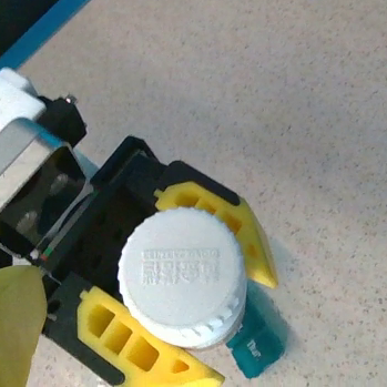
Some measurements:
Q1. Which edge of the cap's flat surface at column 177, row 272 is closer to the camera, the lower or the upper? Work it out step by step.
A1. Normal (right, down, forward): [-0.08, -0.37, -0.93]
Result: lower

